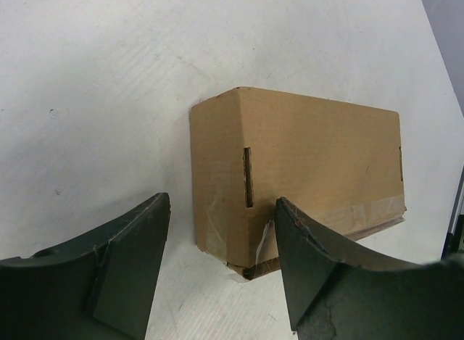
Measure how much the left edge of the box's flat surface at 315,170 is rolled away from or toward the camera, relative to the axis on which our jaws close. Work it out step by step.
Normal (right, down, forward): [0.60, -0.05, -0.80]
Line between the fingertips: [1.00, 0.01, -0.01]
Result: 37° toward the camera.
